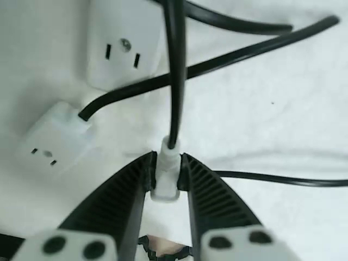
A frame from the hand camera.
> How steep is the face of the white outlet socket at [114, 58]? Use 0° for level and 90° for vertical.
1 degree.
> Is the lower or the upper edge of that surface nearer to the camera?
Upper.
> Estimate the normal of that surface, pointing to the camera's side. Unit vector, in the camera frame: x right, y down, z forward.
x=-0.05, y=0.63, z=-0.78
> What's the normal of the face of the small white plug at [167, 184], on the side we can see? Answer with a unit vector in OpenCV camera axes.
x=0.02, y=0.40, z=-0.92
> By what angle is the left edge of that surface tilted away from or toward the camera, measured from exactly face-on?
0 degrees.
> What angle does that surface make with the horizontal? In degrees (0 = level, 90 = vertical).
15 degrees.
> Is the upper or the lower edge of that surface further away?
Lower.
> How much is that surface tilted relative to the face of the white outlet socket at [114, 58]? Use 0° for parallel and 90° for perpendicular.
16 degrees.
